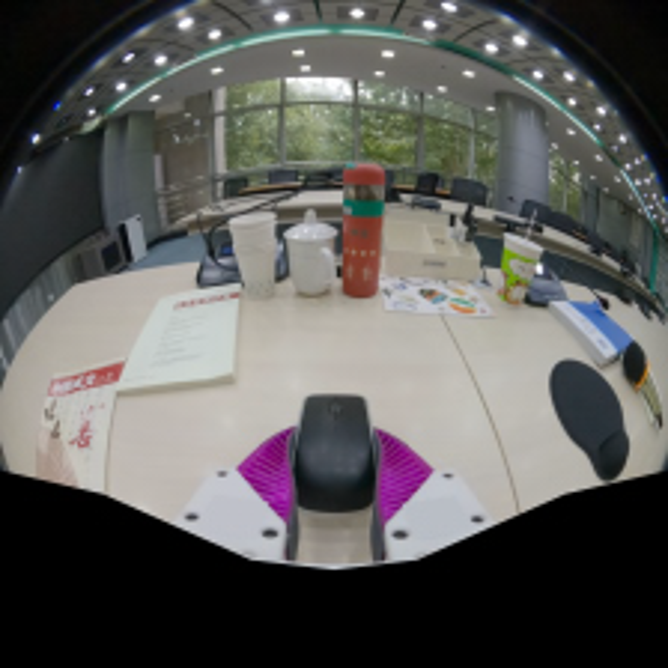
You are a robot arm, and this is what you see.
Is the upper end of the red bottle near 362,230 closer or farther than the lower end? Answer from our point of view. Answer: closer
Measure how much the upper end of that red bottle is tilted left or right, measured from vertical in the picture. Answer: right by 1 deg
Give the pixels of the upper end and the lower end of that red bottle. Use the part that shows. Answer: 363,164 and 360,297
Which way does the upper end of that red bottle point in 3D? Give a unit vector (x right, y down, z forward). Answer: (0.00, -0.85, -0.52)
